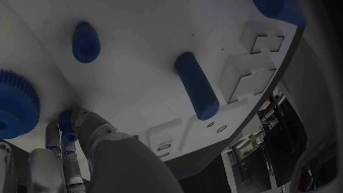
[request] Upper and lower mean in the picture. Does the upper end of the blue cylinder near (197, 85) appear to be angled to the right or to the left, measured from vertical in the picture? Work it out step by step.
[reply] Ends: upper (181, 54); lower (210, 117)
Result: left
